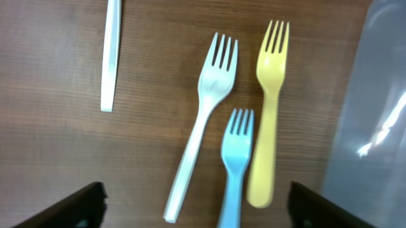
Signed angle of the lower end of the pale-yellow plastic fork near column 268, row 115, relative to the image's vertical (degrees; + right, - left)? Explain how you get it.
Ends: lower column 259, row 208; upper column 276, row 20
Result: -5
